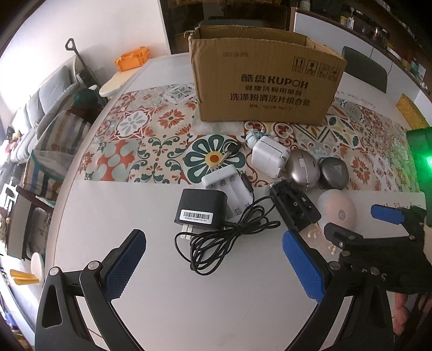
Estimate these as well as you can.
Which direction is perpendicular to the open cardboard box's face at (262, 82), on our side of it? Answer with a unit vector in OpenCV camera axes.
x=-0.01, y=0.87, z=-0.49
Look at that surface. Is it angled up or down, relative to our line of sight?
Down
